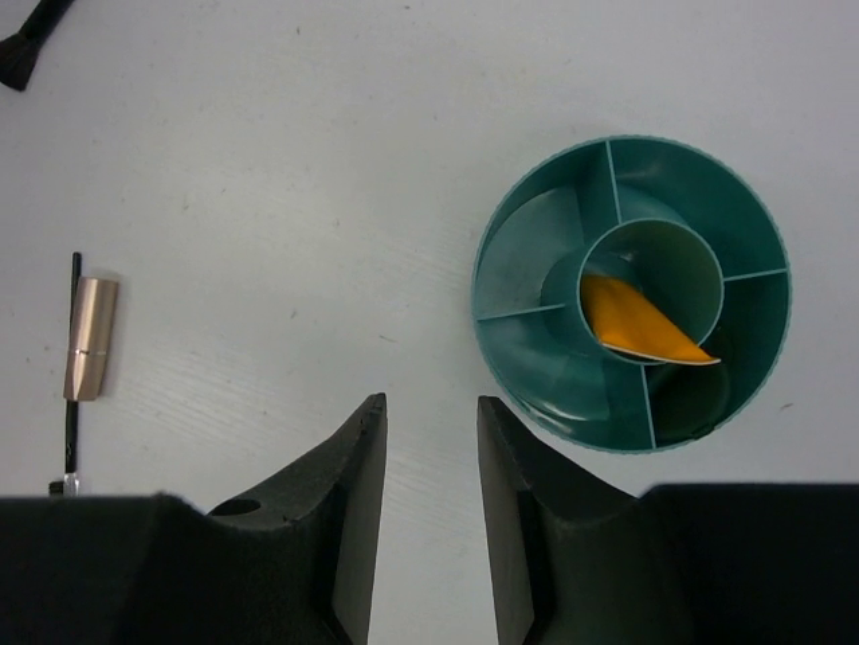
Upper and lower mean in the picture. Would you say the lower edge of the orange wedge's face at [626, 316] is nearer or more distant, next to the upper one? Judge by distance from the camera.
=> nearer
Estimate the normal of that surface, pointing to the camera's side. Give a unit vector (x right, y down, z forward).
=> (-0.01, -0.88, -0.48)
